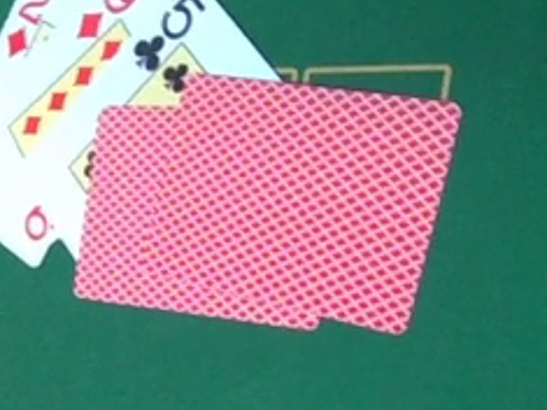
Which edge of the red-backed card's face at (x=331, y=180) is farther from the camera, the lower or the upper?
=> Upper.
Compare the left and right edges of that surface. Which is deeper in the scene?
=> Left.
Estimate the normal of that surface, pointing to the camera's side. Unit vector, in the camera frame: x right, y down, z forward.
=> [-0.43, -0.20, -0.88]
